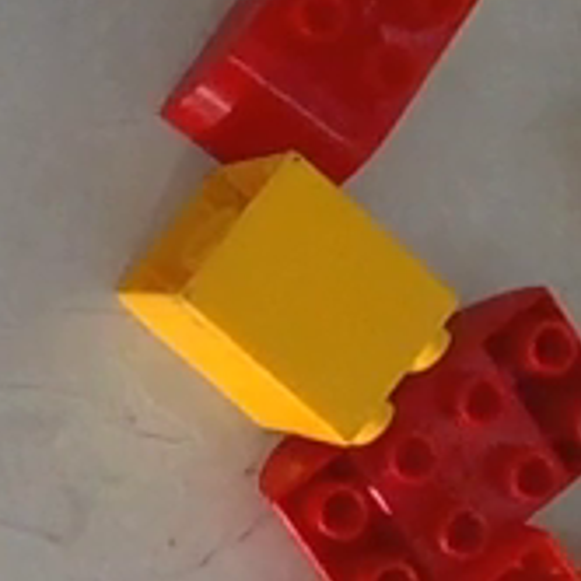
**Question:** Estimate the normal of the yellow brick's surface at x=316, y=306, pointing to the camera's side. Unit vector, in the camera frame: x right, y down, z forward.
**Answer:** x=0.44, y=0.01, z=-0.90

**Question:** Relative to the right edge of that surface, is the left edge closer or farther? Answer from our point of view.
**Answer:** Closer

